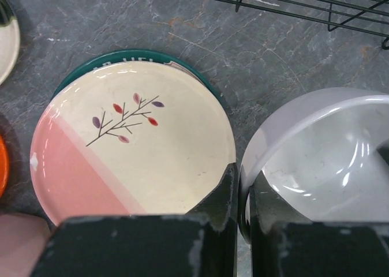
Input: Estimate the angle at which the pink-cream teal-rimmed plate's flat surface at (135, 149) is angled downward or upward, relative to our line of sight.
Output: up by 1°
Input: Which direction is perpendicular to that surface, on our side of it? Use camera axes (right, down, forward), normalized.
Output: x=-0.04, y=-0.06, z=-1.00
